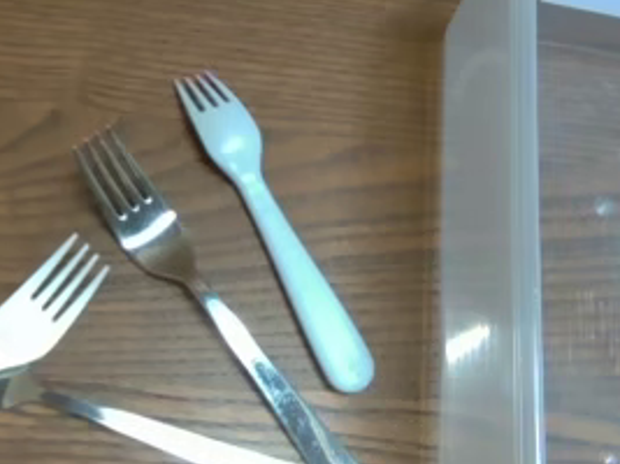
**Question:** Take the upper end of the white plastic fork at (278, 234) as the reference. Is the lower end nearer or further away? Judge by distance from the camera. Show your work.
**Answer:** Ends: lower (359, 390); upper (194, 70)
Axis, upper to lower (right, down, forward): [0.46, 0.86, -0.22]
Result: Nearer.

